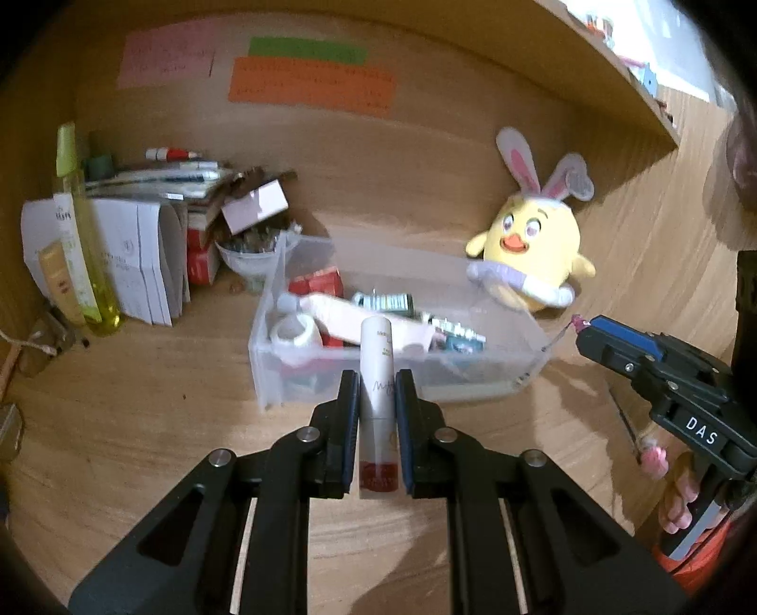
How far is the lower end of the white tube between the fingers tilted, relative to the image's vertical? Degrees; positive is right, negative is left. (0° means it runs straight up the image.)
1
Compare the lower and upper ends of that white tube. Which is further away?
Upper
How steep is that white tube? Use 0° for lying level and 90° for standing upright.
16 degrees
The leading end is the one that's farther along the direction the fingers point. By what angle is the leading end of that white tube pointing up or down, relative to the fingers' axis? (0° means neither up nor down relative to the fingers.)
38 degrees up
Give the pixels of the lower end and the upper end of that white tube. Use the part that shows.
(379, 498) and (376, 315)
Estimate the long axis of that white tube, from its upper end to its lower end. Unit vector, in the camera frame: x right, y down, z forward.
x=0.02, y=0.81, z=-0.59
